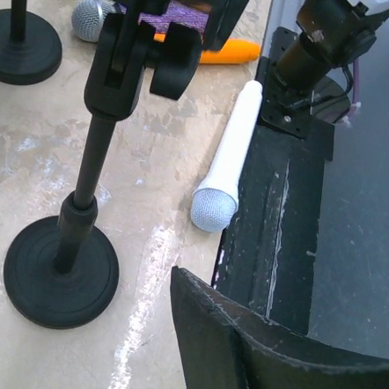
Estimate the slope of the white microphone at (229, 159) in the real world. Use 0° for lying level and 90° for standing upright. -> 6°.
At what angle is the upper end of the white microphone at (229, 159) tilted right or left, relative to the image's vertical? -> Right by 18°.
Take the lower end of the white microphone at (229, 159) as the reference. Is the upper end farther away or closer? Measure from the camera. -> Farther away.
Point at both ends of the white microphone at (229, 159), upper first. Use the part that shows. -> (254, 81) and (206, 230)
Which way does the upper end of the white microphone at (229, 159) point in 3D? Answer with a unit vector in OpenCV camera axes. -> [0.26, -0.72, 0.65]
